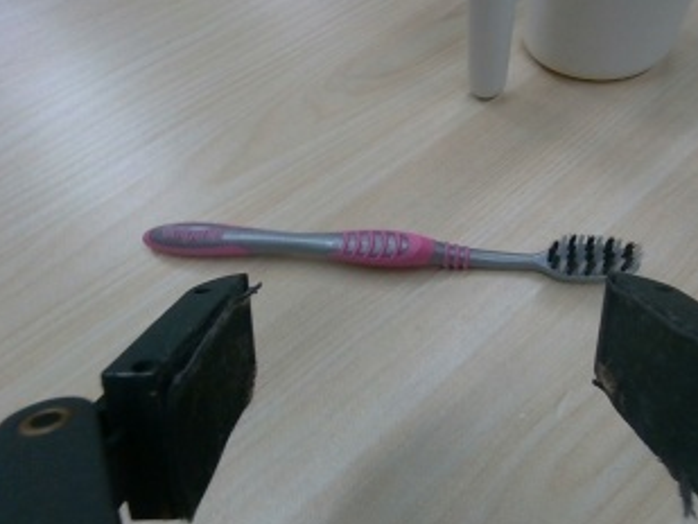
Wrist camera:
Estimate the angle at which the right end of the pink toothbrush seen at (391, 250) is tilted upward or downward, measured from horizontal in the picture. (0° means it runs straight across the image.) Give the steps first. Ends: right (639, 268); left (143, 233)
Result: 4° down
